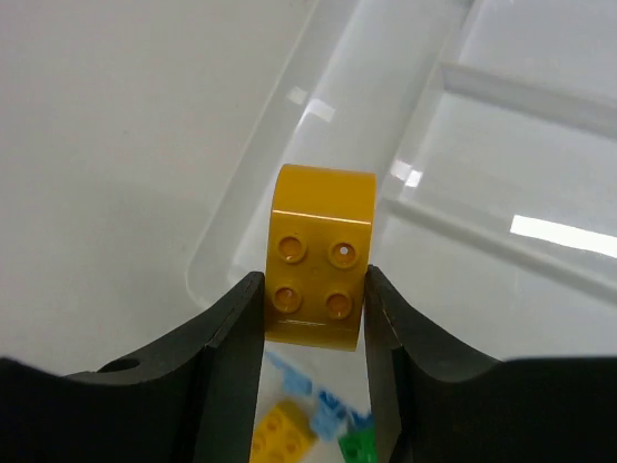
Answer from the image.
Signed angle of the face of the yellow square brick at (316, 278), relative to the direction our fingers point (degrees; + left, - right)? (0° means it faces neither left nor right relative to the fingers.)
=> 0
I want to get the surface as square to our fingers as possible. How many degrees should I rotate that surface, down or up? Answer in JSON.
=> {"turn": "down", "degrees": 36}
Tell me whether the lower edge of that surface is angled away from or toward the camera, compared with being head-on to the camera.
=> Away
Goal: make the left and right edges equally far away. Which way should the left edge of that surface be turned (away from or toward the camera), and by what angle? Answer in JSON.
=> {"turn": "toward", "degrees": 2}
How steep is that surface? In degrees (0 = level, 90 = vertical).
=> 30 deg
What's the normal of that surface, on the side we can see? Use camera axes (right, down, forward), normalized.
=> x=-0.06, y=0.26, z=-0.96
